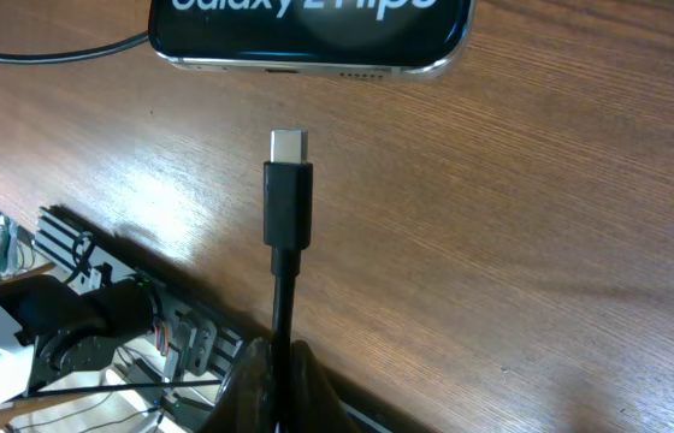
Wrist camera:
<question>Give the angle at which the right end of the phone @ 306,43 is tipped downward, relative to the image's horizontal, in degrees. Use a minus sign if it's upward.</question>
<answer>1</answer>
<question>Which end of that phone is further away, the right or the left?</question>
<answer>Left.</answer>
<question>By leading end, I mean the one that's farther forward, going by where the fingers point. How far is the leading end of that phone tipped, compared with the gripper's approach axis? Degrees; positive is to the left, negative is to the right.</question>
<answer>69</answer>
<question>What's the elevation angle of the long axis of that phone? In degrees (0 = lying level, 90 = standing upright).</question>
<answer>5°.</answer>
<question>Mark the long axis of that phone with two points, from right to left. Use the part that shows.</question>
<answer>466,46 and 149,41</answer>
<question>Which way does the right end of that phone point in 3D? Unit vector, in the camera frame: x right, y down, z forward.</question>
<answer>[0.96, 0.16, -0.21]</answer>
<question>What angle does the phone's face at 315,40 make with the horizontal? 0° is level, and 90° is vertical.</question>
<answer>11°.</answer>
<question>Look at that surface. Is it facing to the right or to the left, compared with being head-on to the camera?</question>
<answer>Left.</answer>
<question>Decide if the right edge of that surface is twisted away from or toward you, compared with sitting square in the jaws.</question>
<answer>Toward.</answer>
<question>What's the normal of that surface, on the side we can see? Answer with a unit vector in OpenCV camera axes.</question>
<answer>[-0.21, -0.02, -0.98]</answer>
